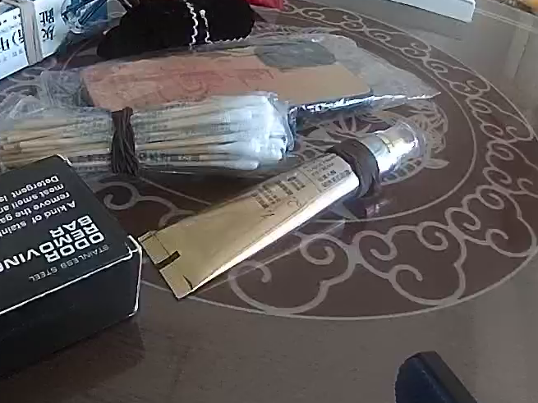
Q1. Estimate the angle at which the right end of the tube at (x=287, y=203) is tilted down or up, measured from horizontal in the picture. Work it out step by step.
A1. Ends: right (x=417, y=132); left (x=155, y=272)
Result: 28 degrees up.

